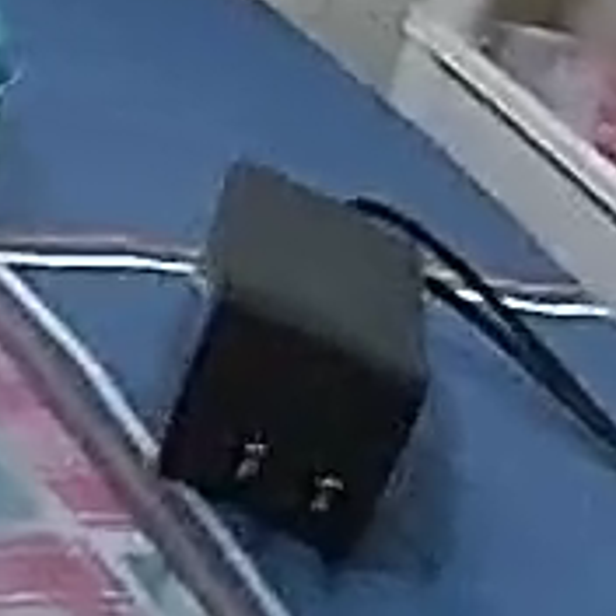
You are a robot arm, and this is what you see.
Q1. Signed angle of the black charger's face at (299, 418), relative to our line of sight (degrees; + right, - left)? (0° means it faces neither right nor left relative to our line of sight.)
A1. -2

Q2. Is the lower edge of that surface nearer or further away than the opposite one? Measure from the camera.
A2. further away

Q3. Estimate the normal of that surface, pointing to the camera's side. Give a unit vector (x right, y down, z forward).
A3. [-0.02, 0.37, -0.93]

